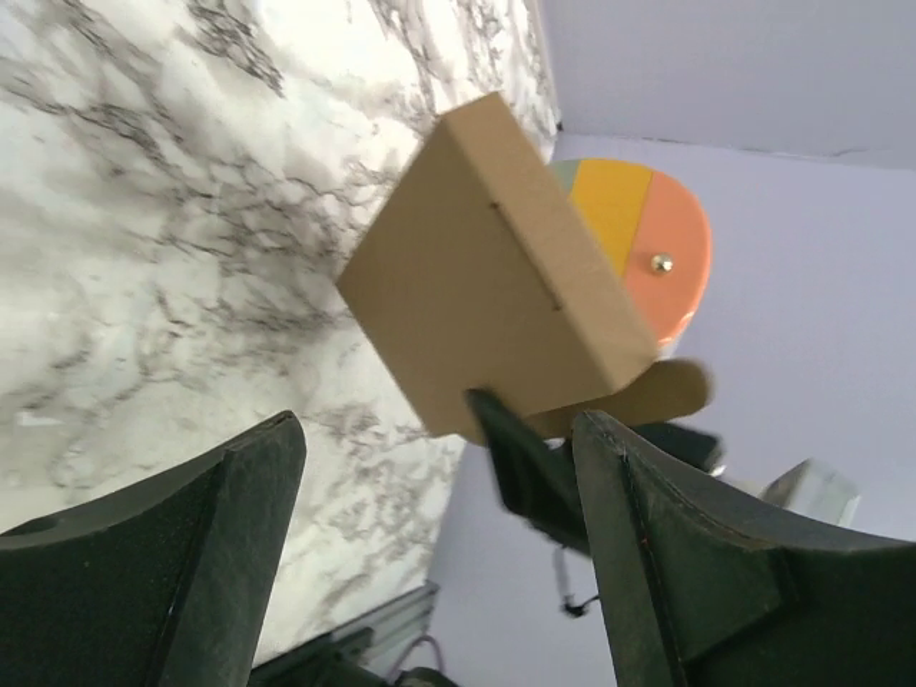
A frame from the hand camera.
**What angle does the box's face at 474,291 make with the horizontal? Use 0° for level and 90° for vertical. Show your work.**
Normal (right, down, forward): x=-0.73, y=0.48, z=-0.49
Up: x=0.91, y=0.23, z=-0.34
Result: 67 degrees

